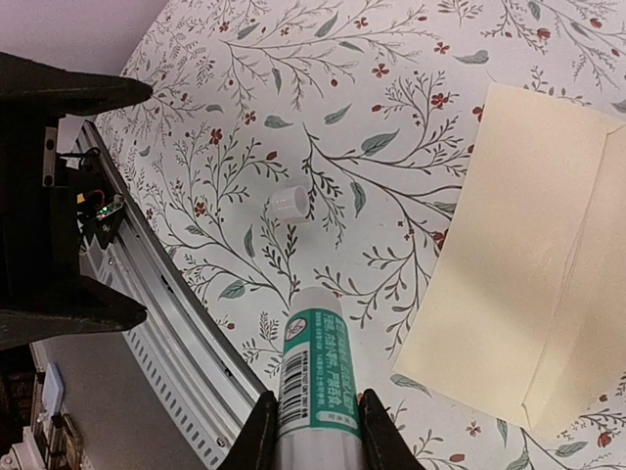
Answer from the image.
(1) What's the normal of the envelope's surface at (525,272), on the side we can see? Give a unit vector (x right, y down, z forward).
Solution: x=-0.46, y=-0.13, z=-0.88
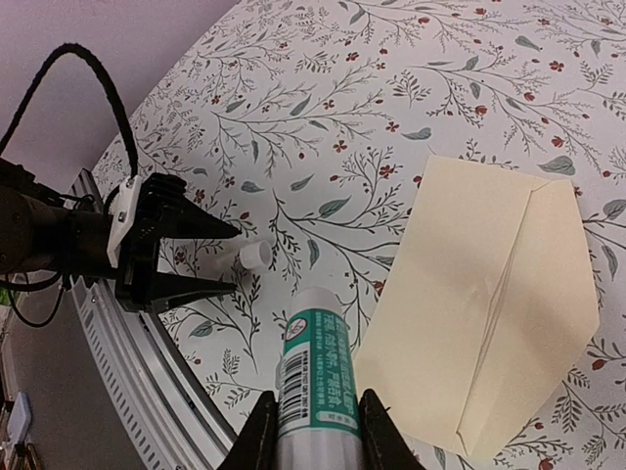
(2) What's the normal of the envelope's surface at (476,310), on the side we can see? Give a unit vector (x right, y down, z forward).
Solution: x=-0.40, y=-0.35, z=-0.85
